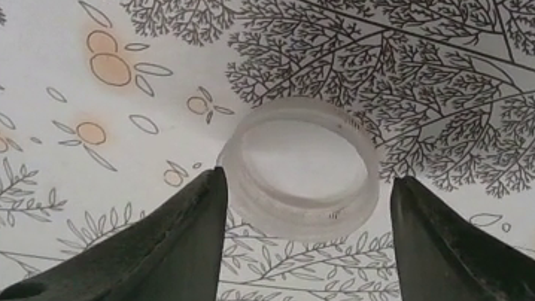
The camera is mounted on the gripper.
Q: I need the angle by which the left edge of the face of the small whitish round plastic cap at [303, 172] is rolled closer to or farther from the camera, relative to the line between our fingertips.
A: Farther from the camera by 9°
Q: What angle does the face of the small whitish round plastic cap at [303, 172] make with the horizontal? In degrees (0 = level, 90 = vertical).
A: 3°
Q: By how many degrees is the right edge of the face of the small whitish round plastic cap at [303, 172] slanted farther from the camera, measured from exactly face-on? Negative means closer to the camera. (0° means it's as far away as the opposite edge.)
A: -12
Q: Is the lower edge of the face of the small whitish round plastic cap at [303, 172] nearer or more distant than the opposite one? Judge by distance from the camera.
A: More distant
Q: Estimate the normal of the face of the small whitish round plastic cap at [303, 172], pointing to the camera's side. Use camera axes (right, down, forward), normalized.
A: x=-0.22, y=0.55, z=-0.81
